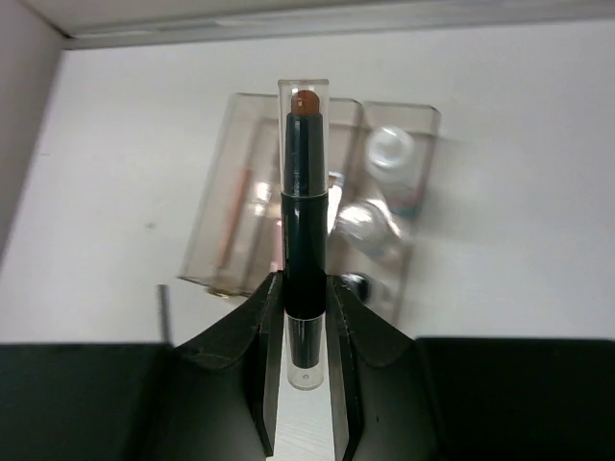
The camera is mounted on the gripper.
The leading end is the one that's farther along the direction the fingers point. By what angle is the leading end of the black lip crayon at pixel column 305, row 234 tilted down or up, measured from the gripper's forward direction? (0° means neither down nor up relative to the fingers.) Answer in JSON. {"direction": "up", "degrees": 61}
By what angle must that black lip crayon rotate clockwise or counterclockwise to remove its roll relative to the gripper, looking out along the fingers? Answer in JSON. {"turn": "none", "degrees": 0}
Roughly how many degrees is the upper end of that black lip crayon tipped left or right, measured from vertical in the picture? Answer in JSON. {"direction": "none", "degrees": 0}
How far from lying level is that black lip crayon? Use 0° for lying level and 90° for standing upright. 30°.
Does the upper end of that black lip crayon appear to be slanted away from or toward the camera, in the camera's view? Toward.
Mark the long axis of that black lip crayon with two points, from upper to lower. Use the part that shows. column 304, row 81 and column 306, row 389
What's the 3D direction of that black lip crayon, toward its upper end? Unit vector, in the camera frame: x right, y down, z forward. (0.00, -0.94, -0.34)
